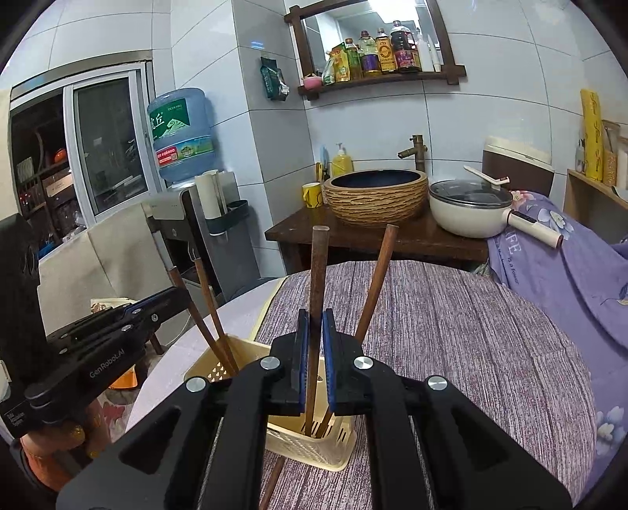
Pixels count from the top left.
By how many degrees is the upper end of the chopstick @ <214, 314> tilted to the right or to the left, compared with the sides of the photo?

left by 18 degrees

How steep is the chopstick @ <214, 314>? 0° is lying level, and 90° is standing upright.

67 degrees

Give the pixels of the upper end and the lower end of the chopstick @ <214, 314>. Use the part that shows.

<197, 257> and <234, 368>

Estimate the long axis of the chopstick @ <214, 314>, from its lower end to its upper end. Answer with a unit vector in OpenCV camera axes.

[-0.24, -0.97, -0.07]

